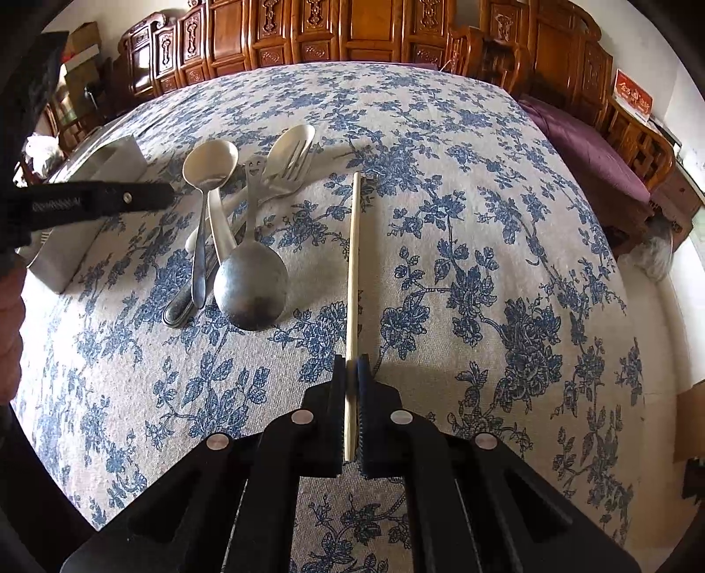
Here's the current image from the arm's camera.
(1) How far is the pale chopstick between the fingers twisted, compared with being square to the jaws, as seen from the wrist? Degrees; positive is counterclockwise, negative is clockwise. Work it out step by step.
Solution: Ends: upper (355, 171); lower (350, 461)
Axis, lower to upper (right, down, forward): [0.02, -0.85, 0.53]
Fingers: [-0.01, -0.22, 0.98]
Result: -1
